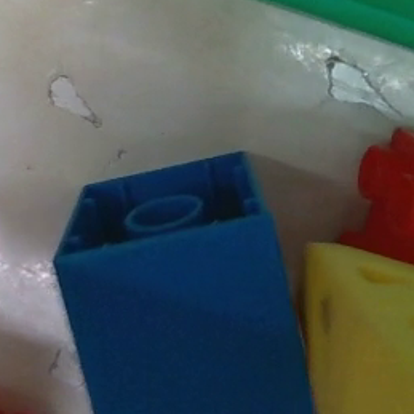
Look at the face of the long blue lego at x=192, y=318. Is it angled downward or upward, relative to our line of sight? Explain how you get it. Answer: Normal (right, down, forward): (0.07, 0.32, -0.95)
Result: Down
